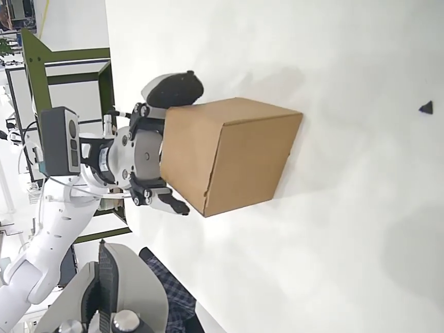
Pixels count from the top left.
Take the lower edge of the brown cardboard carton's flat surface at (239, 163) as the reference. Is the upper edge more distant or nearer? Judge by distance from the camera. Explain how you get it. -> Normal (right, down, forward): (0.62, 0.32, -0.71)
Result: Nearer.
